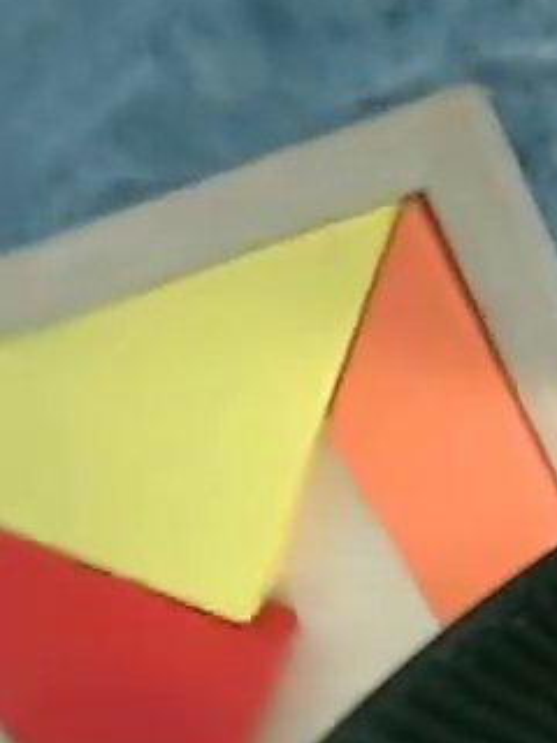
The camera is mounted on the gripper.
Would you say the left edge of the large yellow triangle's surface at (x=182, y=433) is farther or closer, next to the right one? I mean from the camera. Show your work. Normal (right, down, forward): x=-0.44, y=0.37, z=-0.82
Result: Farther
